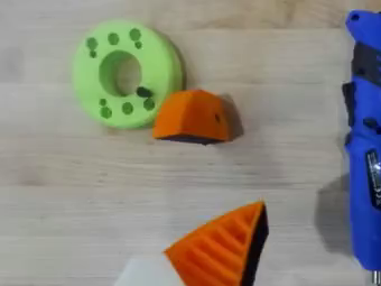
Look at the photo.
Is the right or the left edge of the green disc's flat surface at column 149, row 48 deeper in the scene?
the left edge

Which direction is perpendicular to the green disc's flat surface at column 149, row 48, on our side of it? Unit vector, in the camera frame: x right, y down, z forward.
(-0.45, -0.03, -0.89)

